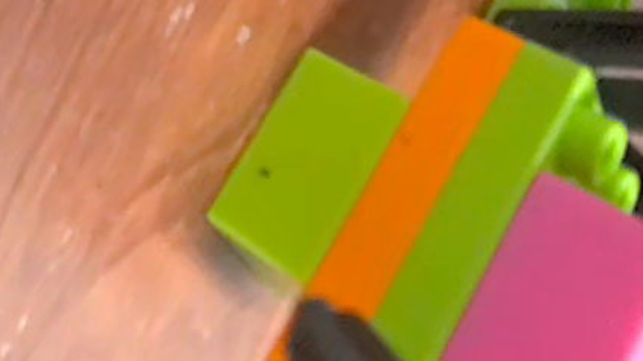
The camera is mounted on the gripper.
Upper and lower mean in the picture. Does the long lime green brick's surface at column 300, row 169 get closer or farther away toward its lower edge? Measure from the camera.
closer
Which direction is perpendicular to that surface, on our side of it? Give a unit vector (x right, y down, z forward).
x=-0.11, y=-0.19, z=-0.98
